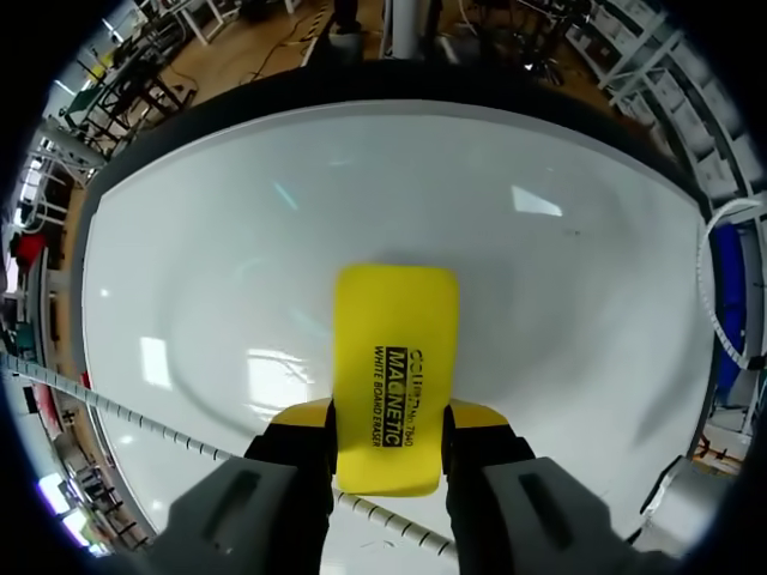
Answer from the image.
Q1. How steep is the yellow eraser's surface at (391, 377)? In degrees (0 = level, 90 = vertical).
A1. 3°.

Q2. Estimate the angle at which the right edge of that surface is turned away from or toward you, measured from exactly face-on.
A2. 3° away.

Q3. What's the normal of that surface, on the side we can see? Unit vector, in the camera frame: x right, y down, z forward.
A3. [0.01, -0.12, -0.99]

